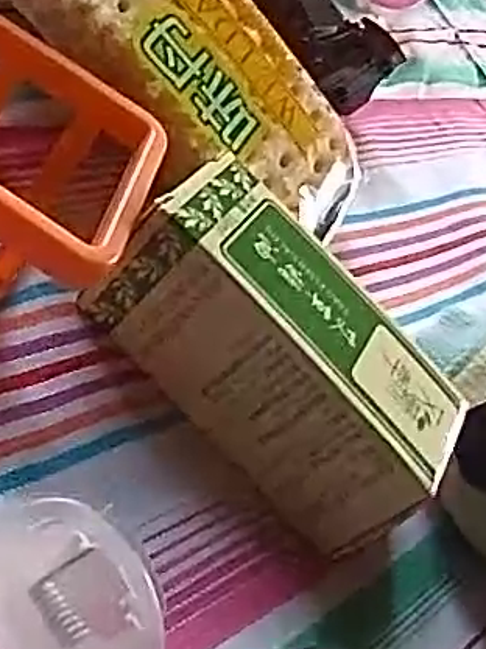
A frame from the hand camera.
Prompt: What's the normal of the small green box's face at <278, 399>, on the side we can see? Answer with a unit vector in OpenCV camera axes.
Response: [-0.34, 0.43, -0.84]

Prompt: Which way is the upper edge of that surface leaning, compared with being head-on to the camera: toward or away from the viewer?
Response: toward

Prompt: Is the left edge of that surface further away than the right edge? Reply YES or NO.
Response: YES

